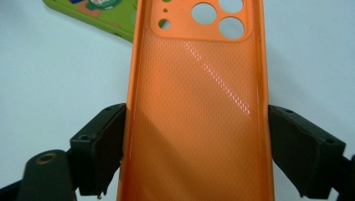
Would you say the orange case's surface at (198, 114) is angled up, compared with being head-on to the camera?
Yep.
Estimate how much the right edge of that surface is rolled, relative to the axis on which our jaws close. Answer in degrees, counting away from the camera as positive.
1
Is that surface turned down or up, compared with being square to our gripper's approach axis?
Up.
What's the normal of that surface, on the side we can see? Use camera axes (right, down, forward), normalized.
(0.02, -0.23, -0.97)
